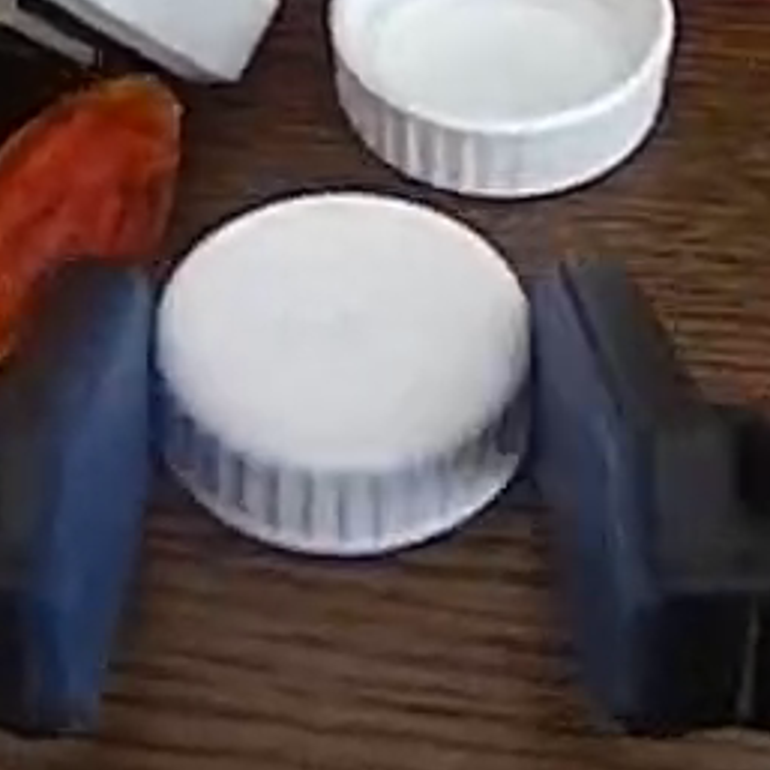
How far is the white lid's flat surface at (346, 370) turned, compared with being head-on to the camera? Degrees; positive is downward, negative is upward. -36
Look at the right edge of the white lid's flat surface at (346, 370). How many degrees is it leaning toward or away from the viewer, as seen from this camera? 3° away from the viewer.
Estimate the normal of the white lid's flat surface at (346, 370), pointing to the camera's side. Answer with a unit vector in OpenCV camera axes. x=0.06, y=-0.59, z=-0.81
